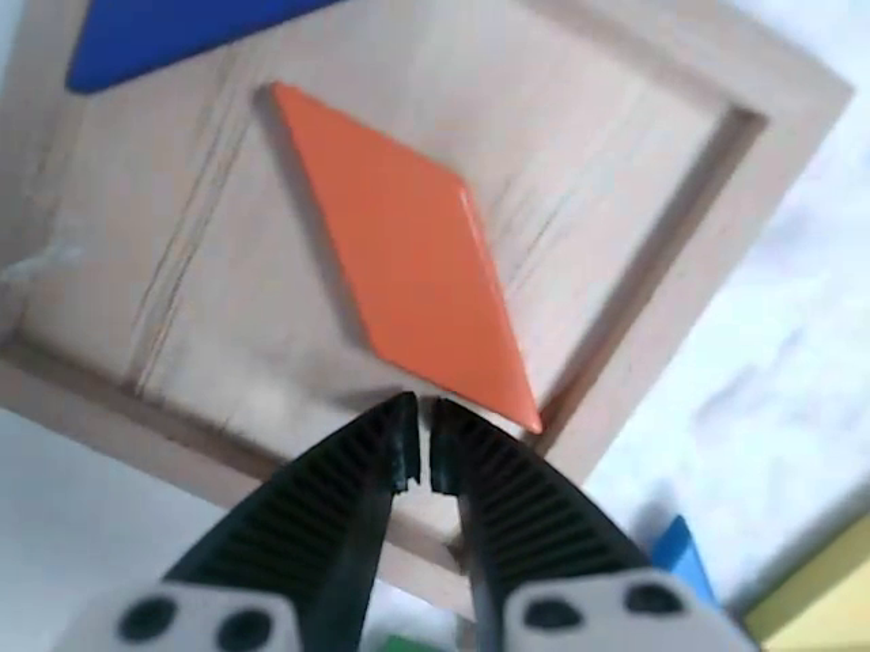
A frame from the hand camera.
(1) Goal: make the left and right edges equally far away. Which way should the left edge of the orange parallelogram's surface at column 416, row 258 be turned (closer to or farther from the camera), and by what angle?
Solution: turn it closer to the camera by 3 degrees
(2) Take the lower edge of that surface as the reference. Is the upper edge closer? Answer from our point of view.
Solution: yes
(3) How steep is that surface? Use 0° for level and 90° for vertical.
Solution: 1 degree
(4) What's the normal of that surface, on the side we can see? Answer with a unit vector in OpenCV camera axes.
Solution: (-0.02, 0.33, -0.94)
